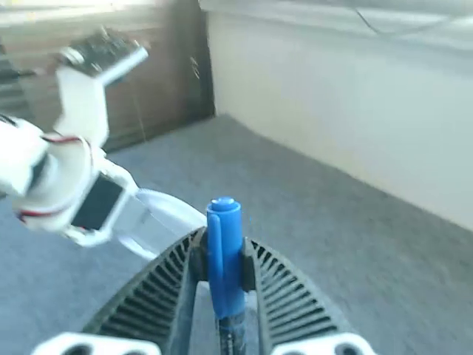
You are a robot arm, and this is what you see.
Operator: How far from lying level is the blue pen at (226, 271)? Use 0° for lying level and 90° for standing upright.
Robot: 69 degrees.
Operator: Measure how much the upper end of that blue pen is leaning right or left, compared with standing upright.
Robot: 1 degree left.
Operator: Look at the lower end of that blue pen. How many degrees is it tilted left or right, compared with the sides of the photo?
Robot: 5 degrees right.
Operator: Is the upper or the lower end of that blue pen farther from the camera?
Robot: Lower.
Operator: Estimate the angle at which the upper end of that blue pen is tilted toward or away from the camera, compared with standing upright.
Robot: 21 degrees away.
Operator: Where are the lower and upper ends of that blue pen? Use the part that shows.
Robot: (233, 354) and (219, 197)
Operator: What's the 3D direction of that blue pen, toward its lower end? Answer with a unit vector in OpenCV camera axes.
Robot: x=0.07, y=0.97, z=0.23
